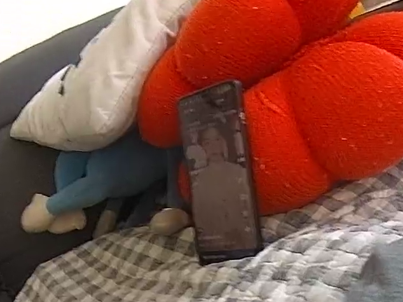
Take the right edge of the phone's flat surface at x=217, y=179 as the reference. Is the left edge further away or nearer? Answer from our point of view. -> Further away.
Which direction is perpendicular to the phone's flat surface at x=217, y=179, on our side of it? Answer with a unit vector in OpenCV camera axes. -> x=-0.69, y=0.00, z=-0.72
